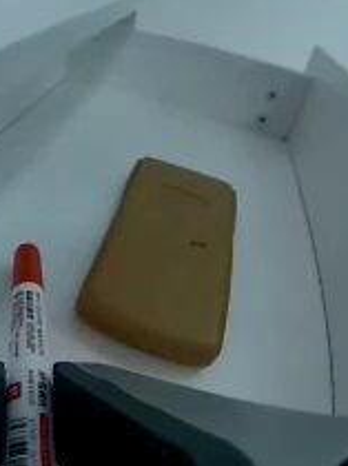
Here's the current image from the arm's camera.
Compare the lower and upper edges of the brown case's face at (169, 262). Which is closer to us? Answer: Lower
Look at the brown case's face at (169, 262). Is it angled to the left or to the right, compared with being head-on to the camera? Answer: Right
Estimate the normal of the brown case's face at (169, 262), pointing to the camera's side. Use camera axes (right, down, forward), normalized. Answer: x=0.32, y=-0.67, z=-0.67
